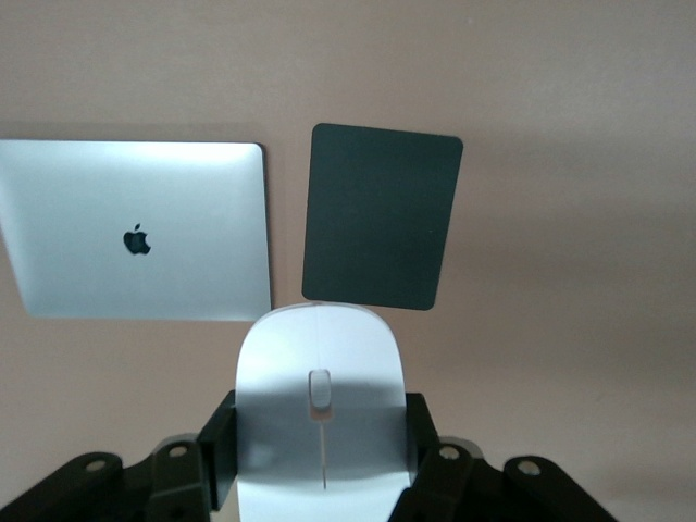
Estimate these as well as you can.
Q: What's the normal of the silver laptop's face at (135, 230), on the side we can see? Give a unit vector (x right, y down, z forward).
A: [-0.01, 0.34, -0.94]
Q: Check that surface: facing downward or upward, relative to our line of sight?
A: down
